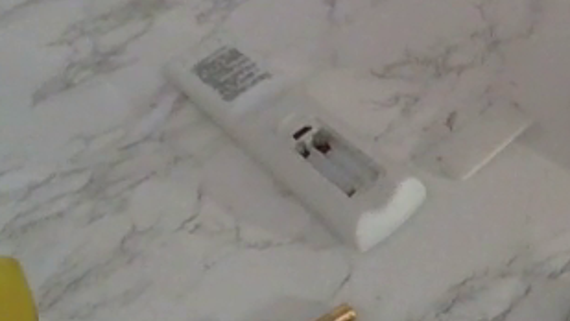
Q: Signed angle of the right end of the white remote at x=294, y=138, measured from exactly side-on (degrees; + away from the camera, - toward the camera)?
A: -38
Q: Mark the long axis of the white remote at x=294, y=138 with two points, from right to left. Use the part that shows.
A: x=400, y=231 and x=186, y=43
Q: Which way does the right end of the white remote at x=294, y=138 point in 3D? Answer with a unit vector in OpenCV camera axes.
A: (0.59, 0.55, -0.59)
